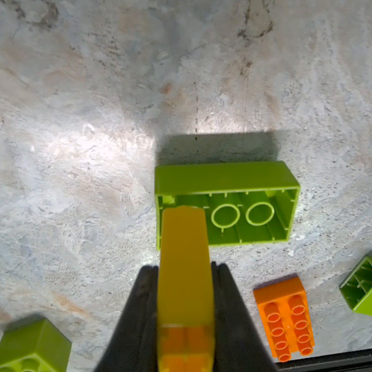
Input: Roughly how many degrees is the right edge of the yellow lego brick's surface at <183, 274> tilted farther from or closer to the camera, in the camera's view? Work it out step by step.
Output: Normal (right, down, forward): x=0.08, y=-0.75, z=-0.65
Result: 5° farther
